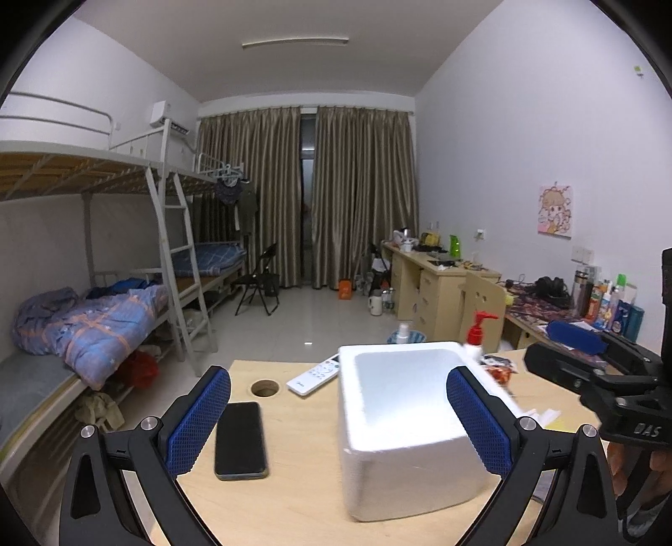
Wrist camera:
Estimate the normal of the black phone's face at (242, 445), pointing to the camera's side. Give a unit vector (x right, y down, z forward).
(0.02, -0.97, -0.22)
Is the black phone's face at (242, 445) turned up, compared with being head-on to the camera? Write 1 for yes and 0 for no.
1
